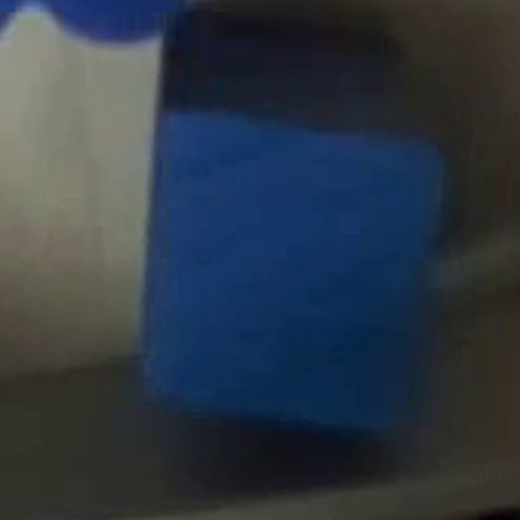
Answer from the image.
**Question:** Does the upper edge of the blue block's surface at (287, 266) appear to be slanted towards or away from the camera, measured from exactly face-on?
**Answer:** towards the camera

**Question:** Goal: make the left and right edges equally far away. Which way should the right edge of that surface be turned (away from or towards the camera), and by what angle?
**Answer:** turn it towards the camera by 1°

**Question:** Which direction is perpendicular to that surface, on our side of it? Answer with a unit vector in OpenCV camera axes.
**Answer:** x=0.01, y=0.23, z=-0.97

